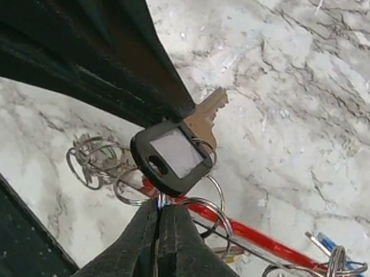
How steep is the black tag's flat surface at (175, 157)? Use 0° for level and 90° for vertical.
59 degrees
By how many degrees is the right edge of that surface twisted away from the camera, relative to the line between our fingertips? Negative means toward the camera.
36
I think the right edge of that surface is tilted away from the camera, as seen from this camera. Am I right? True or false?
true
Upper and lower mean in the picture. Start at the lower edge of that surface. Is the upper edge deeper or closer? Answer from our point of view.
deeper
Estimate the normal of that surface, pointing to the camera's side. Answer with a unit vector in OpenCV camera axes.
x=0.60, y=-0.52, z=-0.61
